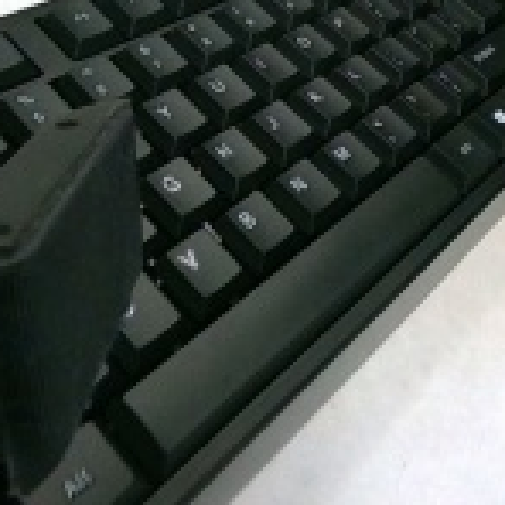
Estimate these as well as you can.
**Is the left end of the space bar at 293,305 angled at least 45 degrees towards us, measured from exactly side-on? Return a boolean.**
False

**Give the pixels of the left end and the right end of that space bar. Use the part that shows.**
129,454 and 441,170

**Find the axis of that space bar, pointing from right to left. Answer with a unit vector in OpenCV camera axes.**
(-0.67, 0.52, -0.53)

